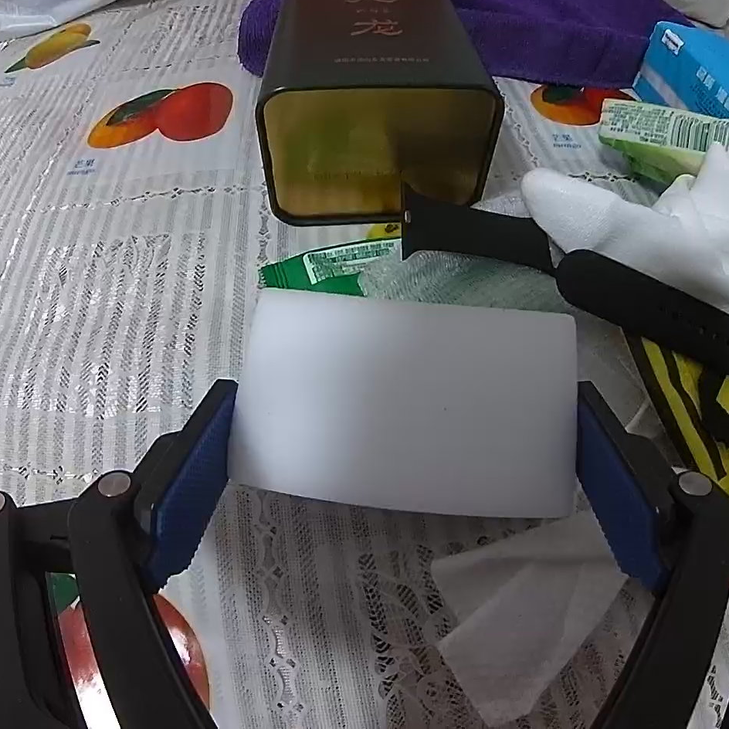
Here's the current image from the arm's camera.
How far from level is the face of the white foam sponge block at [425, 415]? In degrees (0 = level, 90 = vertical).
13°

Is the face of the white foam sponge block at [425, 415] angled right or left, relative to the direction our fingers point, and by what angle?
right by 4°

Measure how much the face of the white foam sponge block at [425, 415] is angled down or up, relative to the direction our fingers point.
up by 40°

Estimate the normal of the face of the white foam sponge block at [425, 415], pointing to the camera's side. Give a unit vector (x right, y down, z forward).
[-0.02, -0.21, -0.98]

